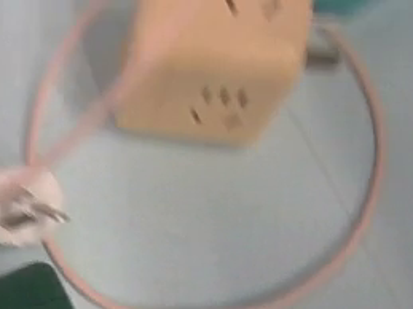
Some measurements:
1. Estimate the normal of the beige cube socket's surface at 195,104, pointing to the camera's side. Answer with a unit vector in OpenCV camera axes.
(-0.07, 0.88, -0.47)
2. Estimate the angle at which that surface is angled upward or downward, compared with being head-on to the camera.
59 degrees down.
